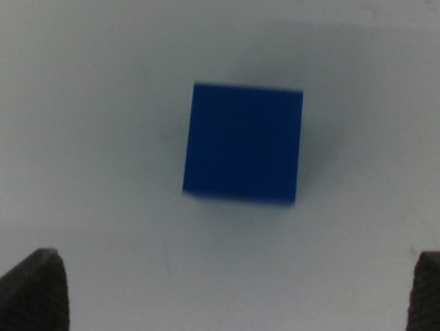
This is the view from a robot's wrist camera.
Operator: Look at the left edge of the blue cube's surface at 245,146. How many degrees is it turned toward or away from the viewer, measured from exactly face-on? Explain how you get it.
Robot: Normal (right, down, forward): x=-0.05, y=-0.16, z=-0.99
Result: away from the viewer by 1 deg
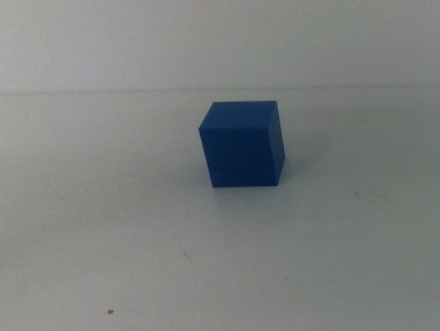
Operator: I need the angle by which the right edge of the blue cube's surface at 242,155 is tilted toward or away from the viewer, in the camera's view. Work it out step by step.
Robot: Normal (right, down, forward): x=-0.18, y=0.56, z=-0.81
Result: toward the viewer by 10 deg
